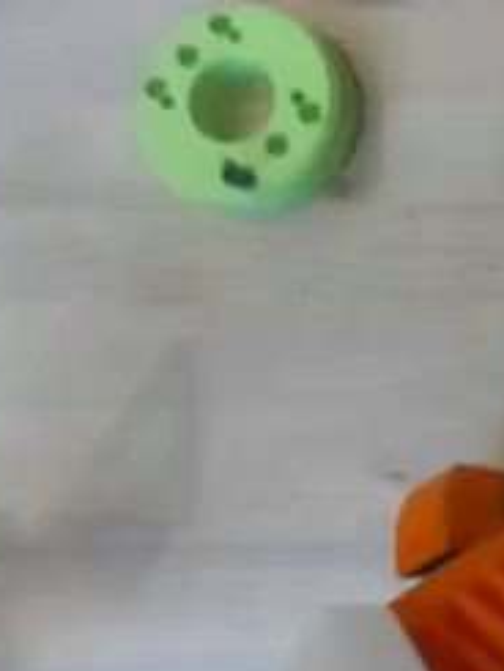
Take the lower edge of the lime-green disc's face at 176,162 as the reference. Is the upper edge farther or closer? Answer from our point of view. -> Farther
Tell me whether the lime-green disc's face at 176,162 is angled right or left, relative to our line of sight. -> Left
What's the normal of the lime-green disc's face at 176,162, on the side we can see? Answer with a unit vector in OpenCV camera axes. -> x=-0.56, y=-0.20, z=-0.80
